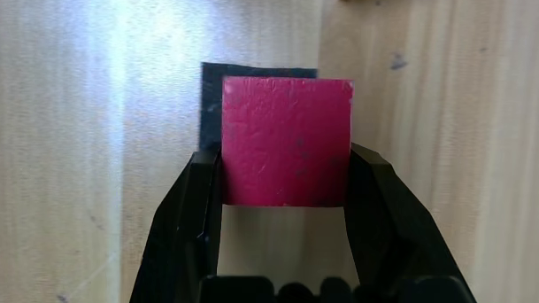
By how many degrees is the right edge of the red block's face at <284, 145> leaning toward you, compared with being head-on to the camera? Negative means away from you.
-6
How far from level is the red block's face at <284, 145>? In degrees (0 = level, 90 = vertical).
3 degrees
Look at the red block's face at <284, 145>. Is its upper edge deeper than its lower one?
No
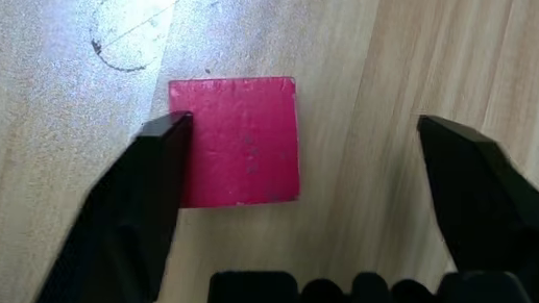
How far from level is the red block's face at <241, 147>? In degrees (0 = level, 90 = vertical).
5 degrees
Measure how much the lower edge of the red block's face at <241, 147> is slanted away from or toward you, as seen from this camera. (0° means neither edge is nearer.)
Away from me by 3 degrees
